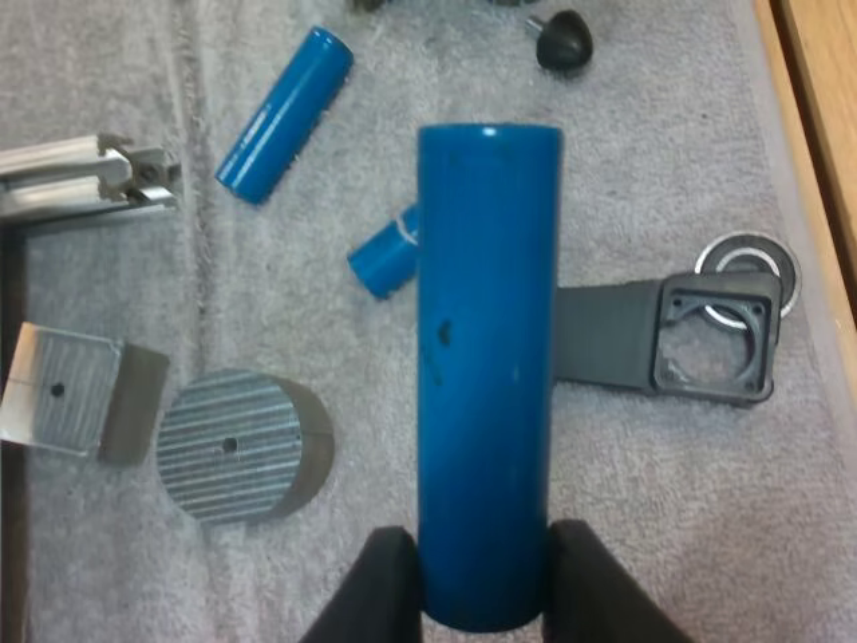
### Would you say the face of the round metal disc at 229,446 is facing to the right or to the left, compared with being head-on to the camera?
Left.

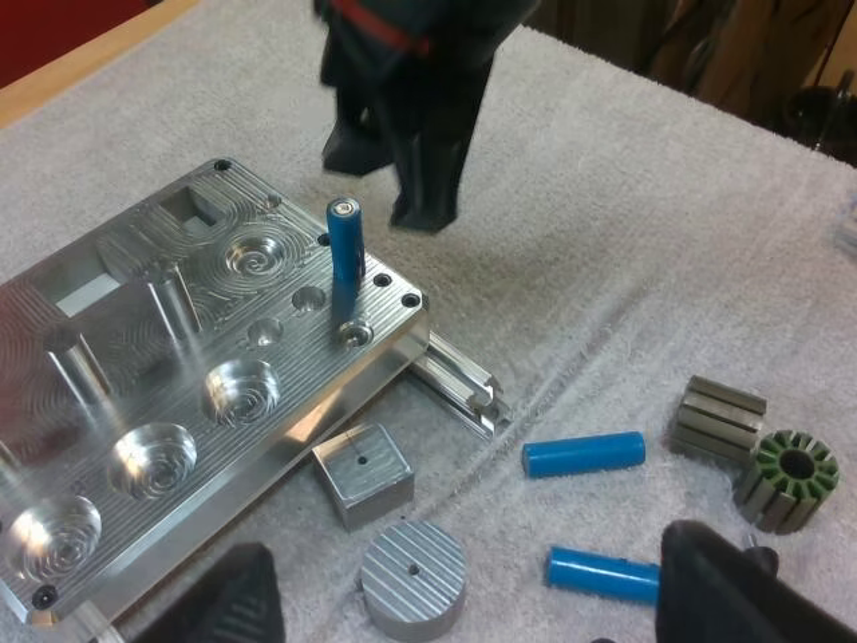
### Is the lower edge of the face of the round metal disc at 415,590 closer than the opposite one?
Yes.

